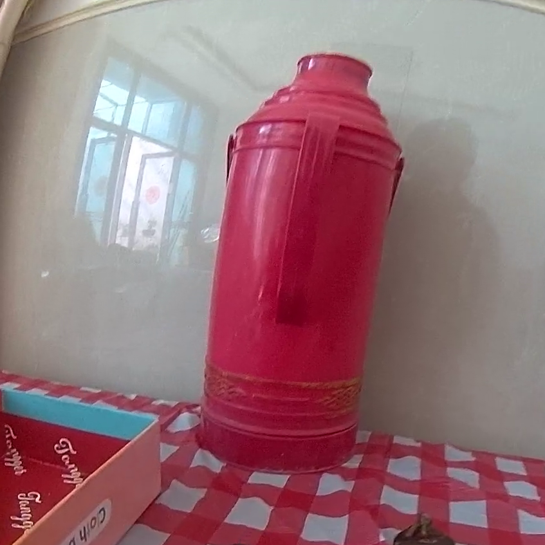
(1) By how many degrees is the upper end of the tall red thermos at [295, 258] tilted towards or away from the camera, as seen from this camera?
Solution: Towards by 3°
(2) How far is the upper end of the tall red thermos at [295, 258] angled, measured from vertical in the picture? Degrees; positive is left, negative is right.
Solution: -9
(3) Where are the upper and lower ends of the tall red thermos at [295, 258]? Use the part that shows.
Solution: [336, 54] and [273, 470]
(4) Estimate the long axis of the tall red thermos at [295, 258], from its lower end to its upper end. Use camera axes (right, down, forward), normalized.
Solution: (0.11, -0.99, -0.08)
